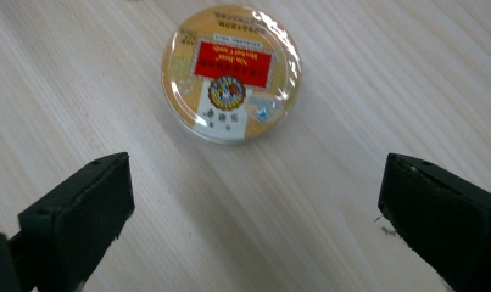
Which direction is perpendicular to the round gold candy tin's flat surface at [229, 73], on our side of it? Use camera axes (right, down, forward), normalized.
[0.06, -0.07, -1.00]
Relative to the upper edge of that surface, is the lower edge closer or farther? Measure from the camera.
closer
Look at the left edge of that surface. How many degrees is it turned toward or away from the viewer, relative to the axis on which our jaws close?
0 degrees
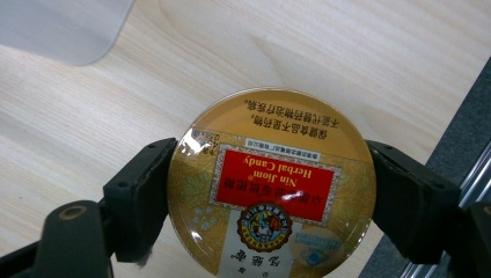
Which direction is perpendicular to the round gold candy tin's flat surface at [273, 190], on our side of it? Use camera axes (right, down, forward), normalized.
[0.01, 0.12, -0.99]
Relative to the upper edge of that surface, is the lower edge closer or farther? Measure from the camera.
farther
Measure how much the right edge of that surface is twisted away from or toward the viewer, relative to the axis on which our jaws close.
0 degrees
